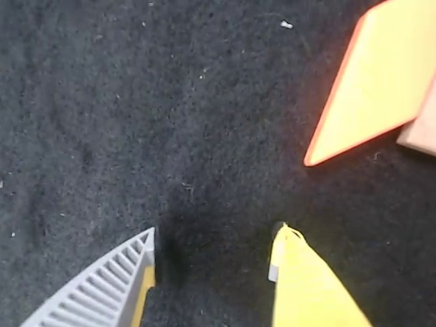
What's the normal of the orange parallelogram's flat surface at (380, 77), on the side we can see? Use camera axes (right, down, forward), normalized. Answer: x=-0.04, y=0.02, z=-1.00
